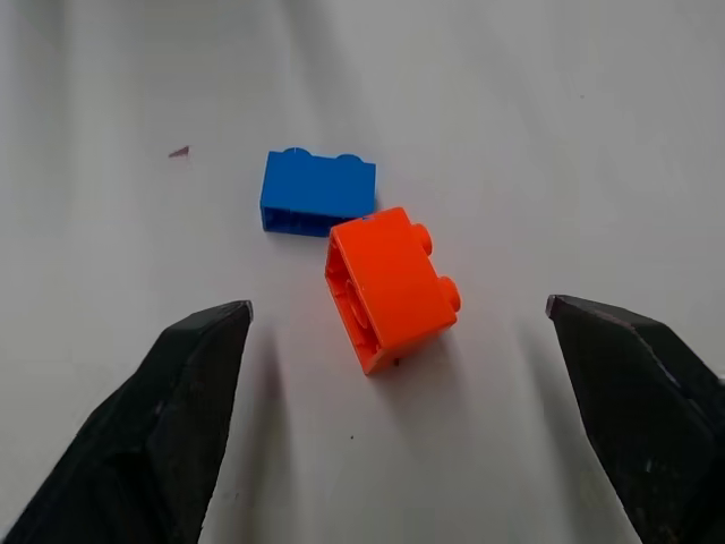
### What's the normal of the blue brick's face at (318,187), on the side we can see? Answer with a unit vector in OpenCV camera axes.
(0.17, -0.37, -0.91)

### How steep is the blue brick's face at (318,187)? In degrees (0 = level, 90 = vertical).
3°

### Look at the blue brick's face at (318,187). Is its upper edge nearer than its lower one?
nope

